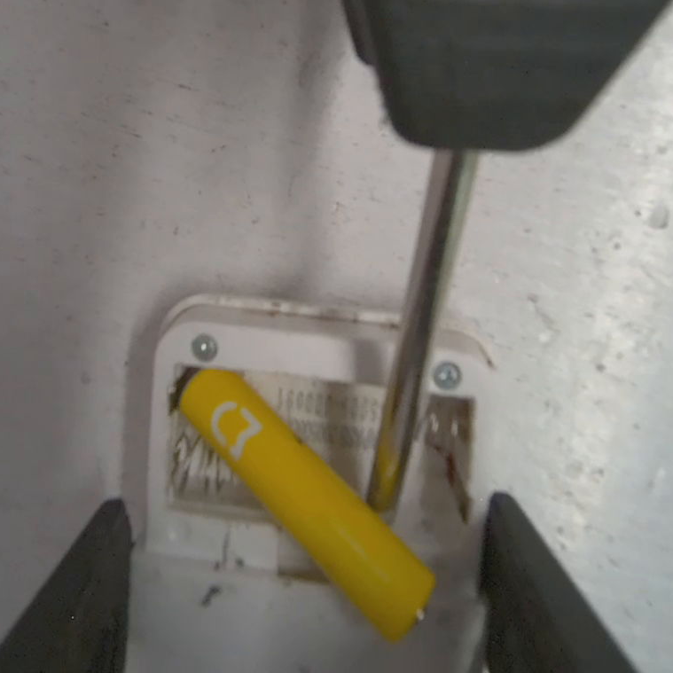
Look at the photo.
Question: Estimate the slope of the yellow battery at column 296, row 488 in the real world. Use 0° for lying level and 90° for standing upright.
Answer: 12°

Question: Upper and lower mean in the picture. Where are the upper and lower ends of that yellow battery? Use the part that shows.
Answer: column 191, row 375 and column 419, row 617

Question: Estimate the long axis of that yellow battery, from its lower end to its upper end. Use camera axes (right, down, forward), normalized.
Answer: x=-0.76, y=-0.65, z=0.08

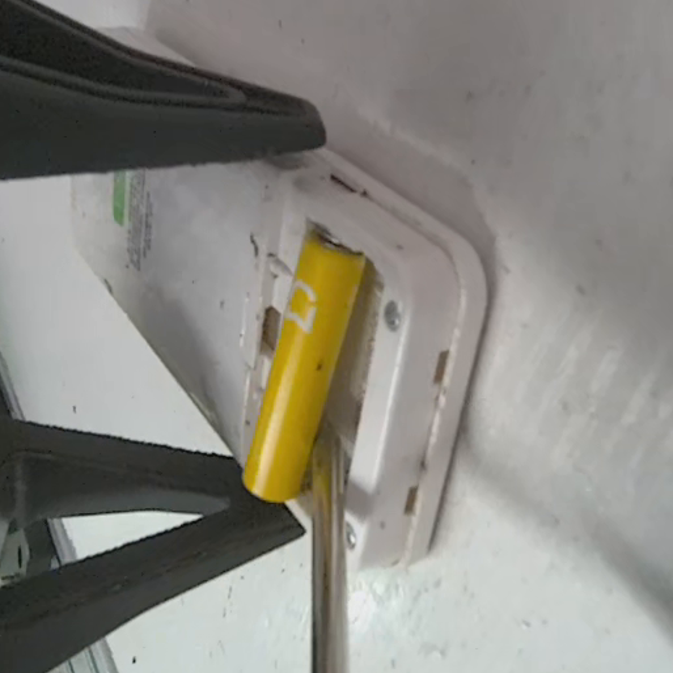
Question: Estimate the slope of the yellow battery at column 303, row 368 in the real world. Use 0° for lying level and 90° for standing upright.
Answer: 8°

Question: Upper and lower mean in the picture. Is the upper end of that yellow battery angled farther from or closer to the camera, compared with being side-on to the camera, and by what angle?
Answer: closer to the camera by 23°

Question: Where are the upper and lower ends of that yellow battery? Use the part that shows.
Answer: column 338, row 240 and column 266, row 500

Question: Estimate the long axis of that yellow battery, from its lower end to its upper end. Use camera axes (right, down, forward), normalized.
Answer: x=0.28, y=-0.90, z=-0.35

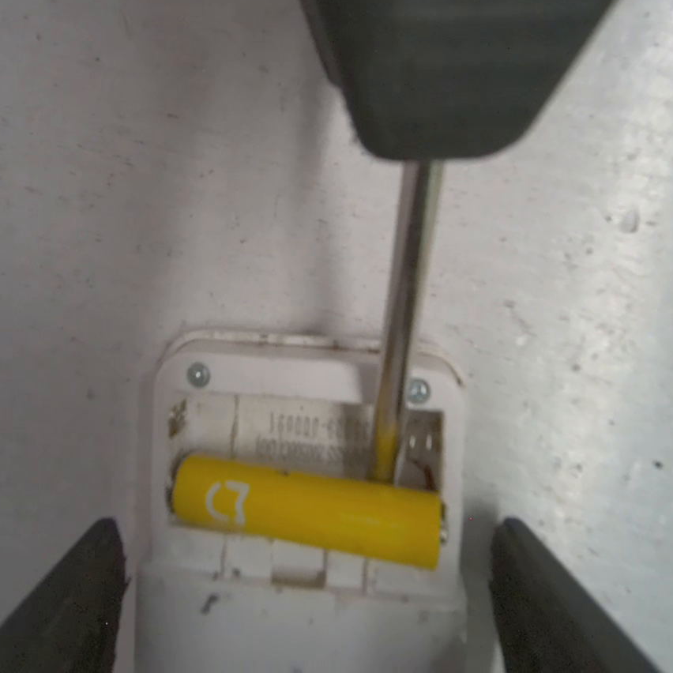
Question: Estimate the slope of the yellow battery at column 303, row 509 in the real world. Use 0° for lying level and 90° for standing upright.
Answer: 5°

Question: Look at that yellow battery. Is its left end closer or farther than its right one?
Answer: farther

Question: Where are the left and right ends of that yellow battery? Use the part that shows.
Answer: column 172, row 485 and column 441, row 535

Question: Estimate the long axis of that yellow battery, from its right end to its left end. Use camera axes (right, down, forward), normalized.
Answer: x=-0.99, y=-0.09, z=0.11

